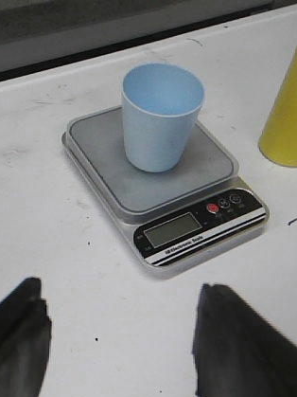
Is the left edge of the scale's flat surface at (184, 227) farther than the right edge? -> No.
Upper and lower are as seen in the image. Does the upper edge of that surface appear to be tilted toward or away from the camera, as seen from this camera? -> Away from the camera.
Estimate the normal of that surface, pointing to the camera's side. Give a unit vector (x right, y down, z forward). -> x=0.17, y=-0.58, z=-0.80
